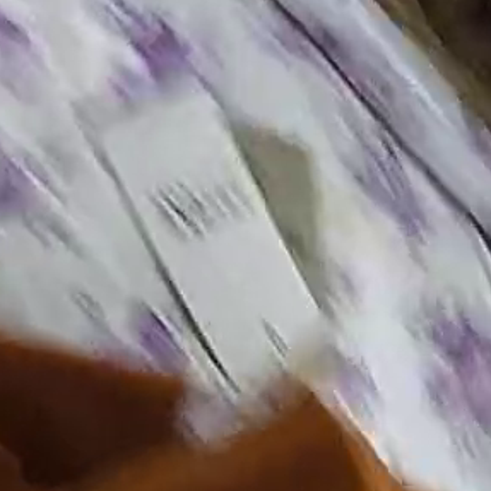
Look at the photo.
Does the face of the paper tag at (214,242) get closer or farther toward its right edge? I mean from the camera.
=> farther
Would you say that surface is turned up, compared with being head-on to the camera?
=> yes
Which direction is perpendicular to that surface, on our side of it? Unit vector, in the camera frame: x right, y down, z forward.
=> (0.65, -0.33, -0.68)
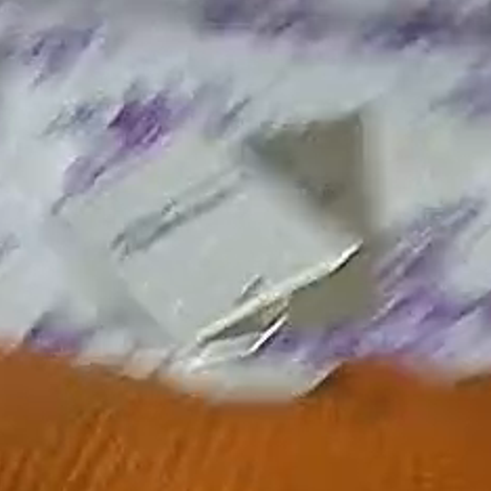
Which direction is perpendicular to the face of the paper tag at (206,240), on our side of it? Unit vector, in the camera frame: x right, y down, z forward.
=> (-0.25, -0.78, -0.57)
